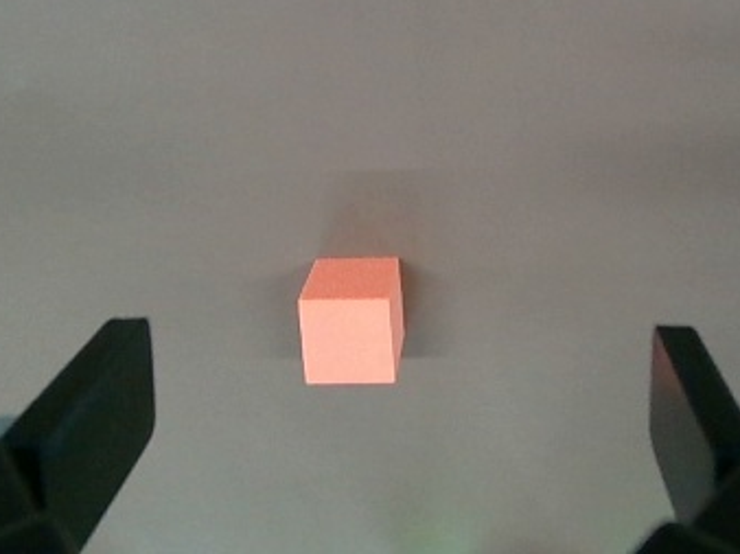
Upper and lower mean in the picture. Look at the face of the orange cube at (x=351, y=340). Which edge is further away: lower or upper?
Lower
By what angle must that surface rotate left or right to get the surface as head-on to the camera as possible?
Turn it 10° right
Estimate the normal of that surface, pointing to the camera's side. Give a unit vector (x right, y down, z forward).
x=-0.13, y=0.43, z=-0.90
